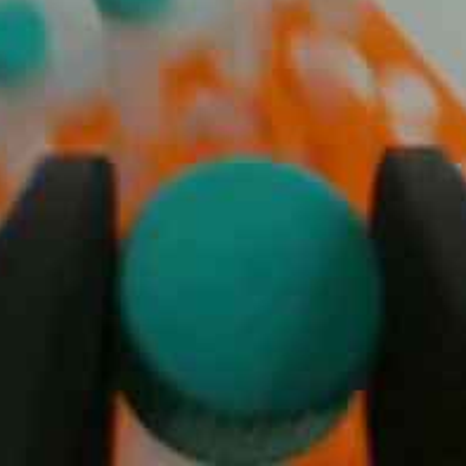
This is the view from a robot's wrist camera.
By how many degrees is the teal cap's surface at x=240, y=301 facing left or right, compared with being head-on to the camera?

7 degrees right

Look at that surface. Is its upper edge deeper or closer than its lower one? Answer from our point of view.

deeper

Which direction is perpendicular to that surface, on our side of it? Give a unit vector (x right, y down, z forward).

[0.11, -0.51, -0.85]

